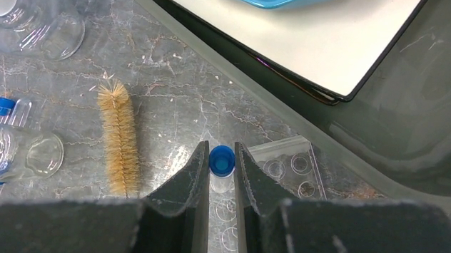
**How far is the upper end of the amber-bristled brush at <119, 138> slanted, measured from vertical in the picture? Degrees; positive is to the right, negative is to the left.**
-6

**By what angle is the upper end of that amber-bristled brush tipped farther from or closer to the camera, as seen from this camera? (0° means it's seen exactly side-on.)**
5 degrees farther

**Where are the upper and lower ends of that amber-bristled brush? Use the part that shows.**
<113, 80> and <125, 198>

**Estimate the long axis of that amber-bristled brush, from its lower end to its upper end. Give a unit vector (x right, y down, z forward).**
(-0.15, -0.98, 0.08)

